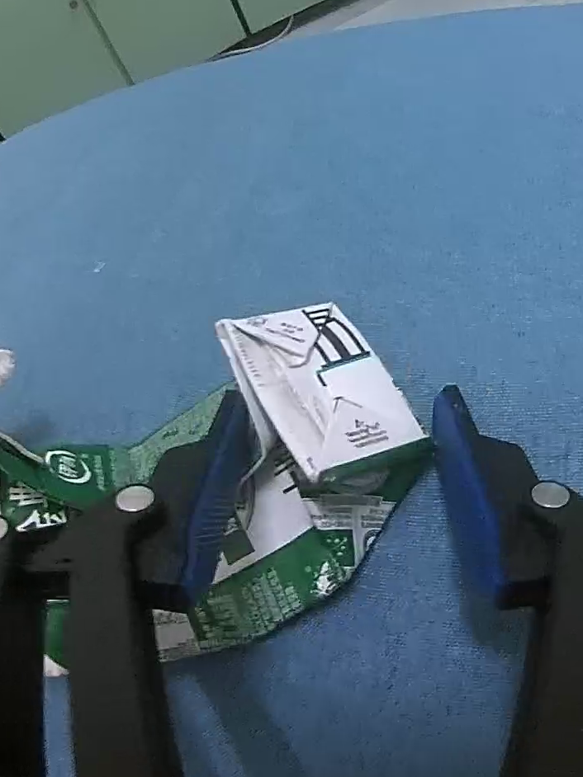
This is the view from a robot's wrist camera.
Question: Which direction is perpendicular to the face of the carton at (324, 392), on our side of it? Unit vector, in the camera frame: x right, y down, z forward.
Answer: (0.08, -0.54, -0.84)

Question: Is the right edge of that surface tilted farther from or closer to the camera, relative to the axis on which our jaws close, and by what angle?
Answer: 9° farther

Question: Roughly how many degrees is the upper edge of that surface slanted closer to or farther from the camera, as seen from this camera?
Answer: 32° farther

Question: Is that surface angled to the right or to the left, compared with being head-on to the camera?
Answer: right

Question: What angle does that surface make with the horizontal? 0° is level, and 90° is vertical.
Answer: 26°

